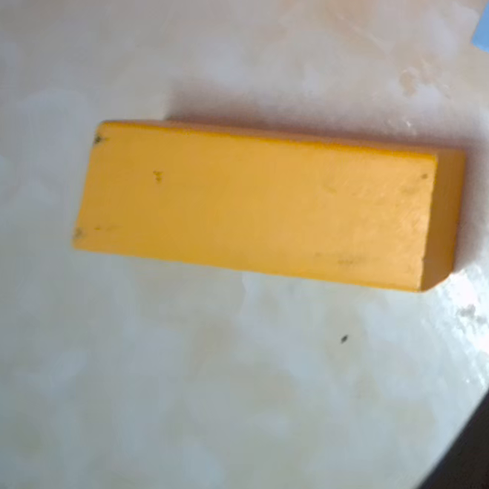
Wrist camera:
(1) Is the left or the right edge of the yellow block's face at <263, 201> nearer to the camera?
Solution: the right edge
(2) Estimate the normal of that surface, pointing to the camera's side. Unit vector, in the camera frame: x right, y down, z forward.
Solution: (-0.68, 0.14, -0.72)
